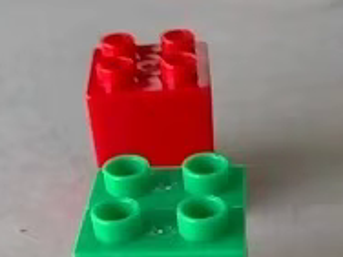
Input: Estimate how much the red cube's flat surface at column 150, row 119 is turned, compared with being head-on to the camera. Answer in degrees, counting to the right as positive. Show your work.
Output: Normal (right, down, forward): [0.02, 0.24, -0.97]
Result: 0
